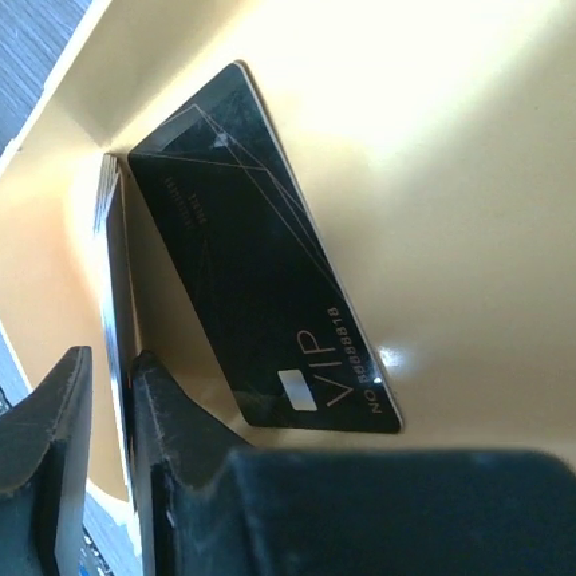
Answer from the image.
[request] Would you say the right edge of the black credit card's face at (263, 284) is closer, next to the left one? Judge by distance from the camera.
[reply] Yep
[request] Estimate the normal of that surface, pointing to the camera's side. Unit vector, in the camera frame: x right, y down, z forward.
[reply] x=-0.66, y=0.36, z=-0.66
